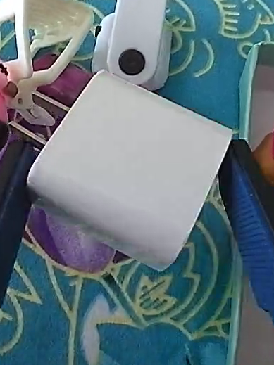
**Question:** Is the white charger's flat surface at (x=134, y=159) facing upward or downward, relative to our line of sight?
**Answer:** up

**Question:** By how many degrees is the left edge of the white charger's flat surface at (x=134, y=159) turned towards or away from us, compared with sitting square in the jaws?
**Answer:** towards by 3°

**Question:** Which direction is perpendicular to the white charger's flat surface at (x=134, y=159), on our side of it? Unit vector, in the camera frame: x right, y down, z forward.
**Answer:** (0.08, -0.33, -0.94)

